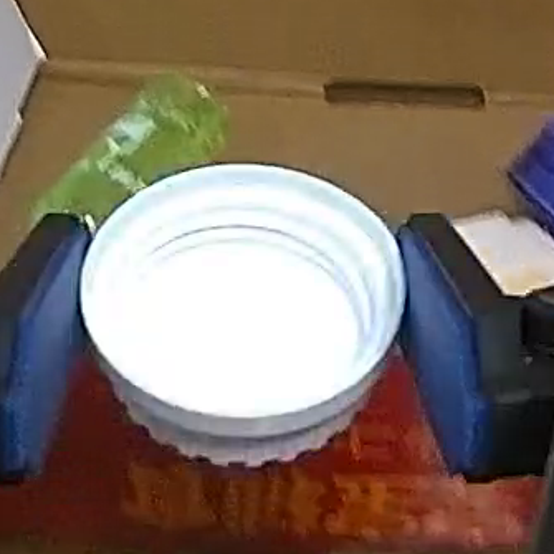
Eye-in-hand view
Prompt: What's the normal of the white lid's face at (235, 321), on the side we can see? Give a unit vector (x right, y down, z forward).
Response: x=0.04, y=-0.43, z=-0.90

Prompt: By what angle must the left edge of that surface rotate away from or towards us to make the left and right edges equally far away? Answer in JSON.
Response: {"turn": "away", "degrees": 1}

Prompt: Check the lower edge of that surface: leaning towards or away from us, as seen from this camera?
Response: Towards.

